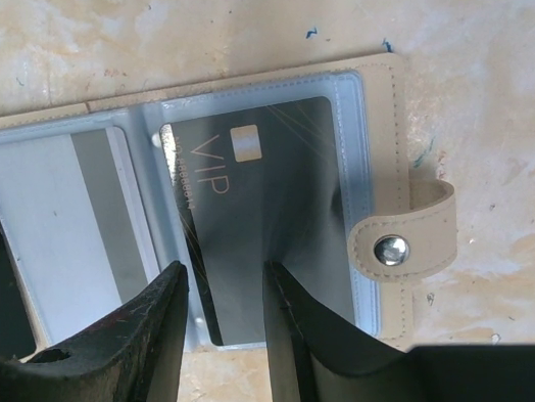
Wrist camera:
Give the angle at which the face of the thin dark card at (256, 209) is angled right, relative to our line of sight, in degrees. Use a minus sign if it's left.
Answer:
-6
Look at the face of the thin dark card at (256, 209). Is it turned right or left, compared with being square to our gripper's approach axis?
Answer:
left
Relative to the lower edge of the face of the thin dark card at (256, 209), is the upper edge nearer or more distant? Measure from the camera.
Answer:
nearer
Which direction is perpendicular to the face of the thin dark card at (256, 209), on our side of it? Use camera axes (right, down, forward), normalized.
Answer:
[-0.07, 0.32, -0.95]
